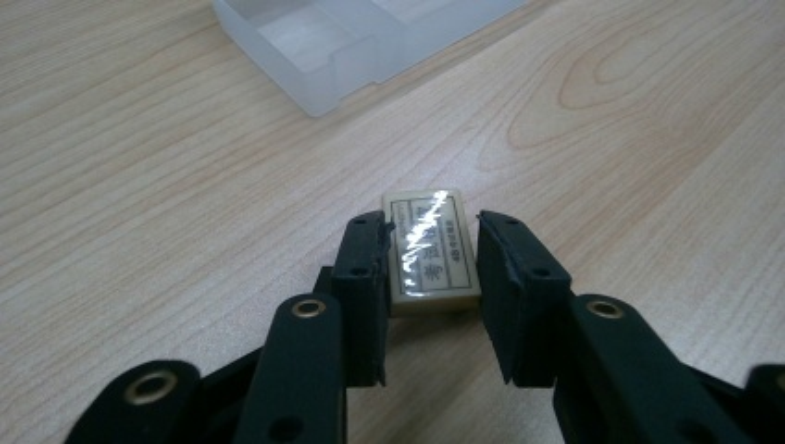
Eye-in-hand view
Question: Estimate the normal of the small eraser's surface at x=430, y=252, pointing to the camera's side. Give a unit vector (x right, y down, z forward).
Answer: (0.00, -0.51, -0.86)

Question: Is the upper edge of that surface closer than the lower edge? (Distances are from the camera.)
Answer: No

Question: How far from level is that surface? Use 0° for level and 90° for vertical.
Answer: 0 degrees

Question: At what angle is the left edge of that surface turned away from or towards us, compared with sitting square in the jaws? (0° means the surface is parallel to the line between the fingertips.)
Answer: 0 degrees

